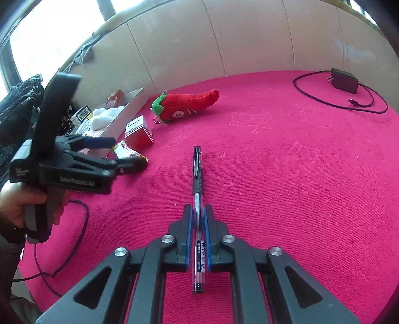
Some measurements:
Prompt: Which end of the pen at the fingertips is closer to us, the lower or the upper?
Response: The lower end.

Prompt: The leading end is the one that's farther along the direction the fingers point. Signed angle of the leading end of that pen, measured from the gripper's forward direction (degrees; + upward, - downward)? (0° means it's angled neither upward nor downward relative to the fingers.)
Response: 33

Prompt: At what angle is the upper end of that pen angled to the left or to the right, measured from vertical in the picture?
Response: To the left by 1 degree.

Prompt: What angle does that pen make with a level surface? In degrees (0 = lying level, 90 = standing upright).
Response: 1 degree.

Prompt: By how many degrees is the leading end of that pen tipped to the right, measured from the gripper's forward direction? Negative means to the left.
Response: -1

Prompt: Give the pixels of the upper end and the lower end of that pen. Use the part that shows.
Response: (x=197, y=145) and (x=200, y=293)

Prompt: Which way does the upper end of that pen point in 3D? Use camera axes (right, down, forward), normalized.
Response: [-0.02, -0.71, 0.71]

